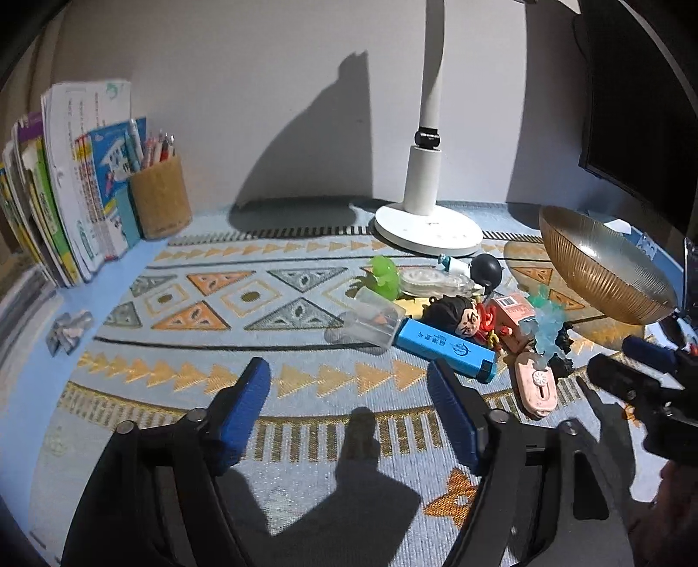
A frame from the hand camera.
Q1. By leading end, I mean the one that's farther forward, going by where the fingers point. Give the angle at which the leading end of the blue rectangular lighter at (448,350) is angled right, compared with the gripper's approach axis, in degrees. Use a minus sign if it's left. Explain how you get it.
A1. Ends: left (400,329); right (497,370)
Axis, right to left (right, down, forward): x=-0.85, y=-0.34, z=0.42
Fingers: x=-0.02, y=-0.24, z=0.97
Result: -59

